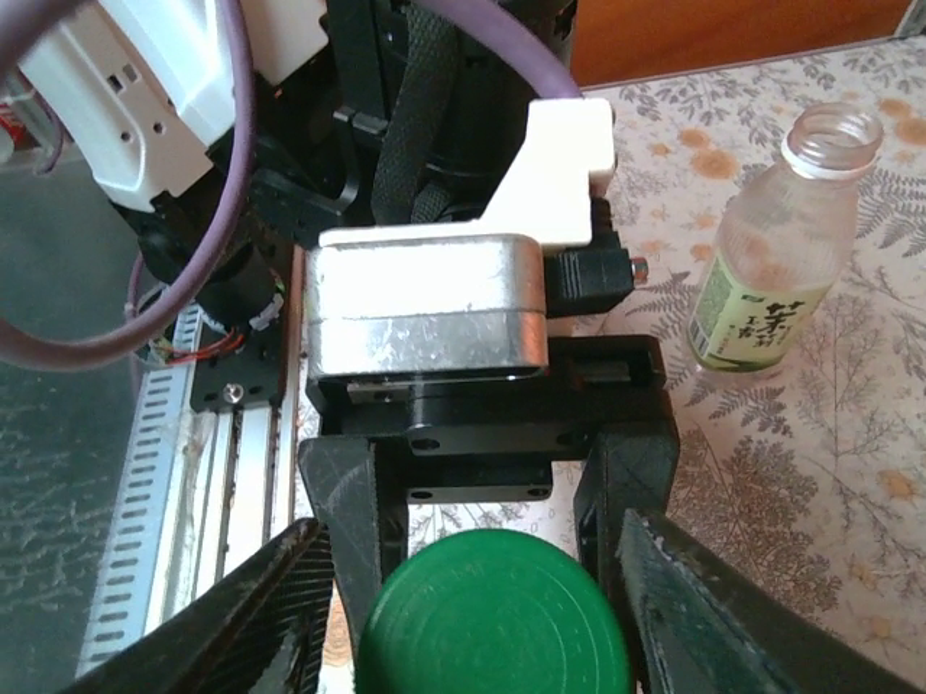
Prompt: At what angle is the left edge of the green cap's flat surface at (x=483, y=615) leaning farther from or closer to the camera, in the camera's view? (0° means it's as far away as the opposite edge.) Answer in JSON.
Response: {"direction": "none", "degrees": 0}

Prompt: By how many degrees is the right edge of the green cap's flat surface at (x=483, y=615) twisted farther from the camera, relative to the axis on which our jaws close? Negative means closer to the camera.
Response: -1

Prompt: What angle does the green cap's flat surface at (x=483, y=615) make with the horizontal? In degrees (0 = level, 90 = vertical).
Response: 8°

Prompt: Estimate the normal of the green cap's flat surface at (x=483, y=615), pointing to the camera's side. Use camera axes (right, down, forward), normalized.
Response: [-0.03, -0.45, -0.89]

